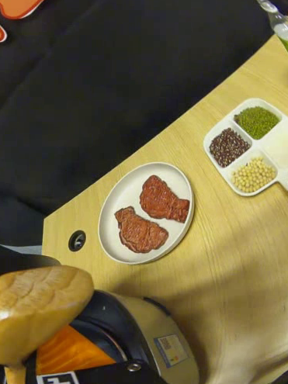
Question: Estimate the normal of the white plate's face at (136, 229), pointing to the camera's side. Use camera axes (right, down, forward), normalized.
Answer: (-0.60, -0.43, -0.68)

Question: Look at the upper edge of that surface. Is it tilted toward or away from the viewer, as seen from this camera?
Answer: away from the viewer

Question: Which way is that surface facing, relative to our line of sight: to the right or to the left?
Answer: to the left

